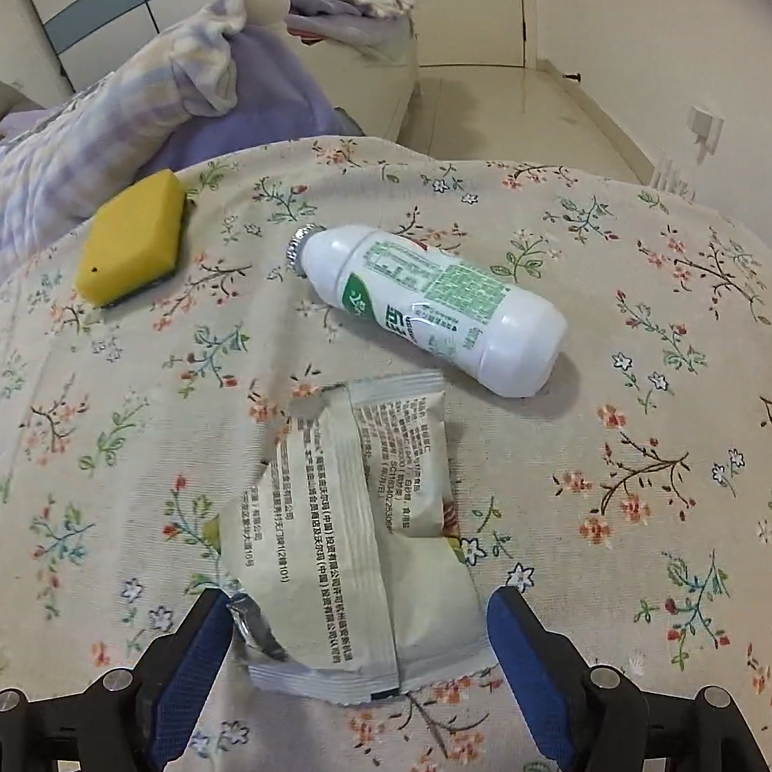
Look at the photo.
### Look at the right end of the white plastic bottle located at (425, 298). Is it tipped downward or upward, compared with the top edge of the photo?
Down

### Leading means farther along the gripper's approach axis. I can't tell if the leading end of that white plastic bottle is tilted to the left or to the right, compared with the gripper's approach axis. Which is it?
Left

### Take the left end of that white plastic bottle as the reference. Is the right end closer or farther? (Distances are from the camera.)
Closer

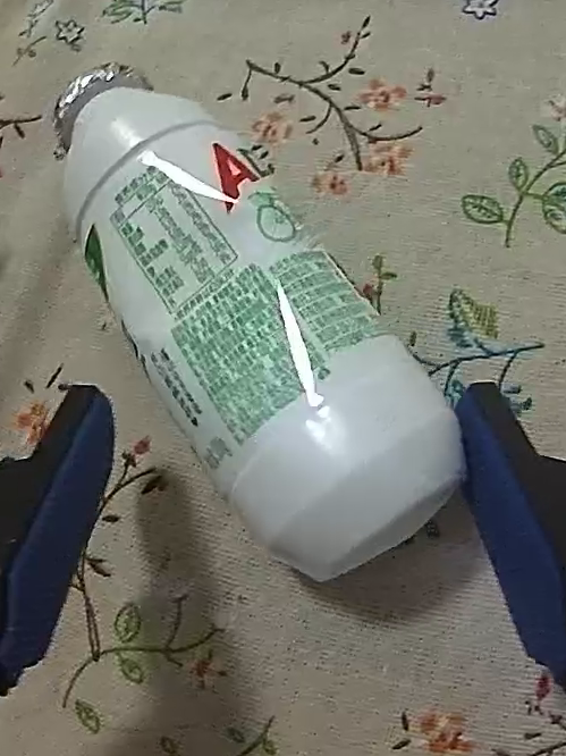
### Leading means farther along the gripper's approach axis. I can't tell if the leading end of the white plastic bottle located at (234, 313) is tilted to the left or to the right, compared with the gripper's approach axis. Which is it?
Left

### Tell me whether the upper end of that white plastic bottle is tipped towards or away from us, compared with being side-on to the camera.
Away

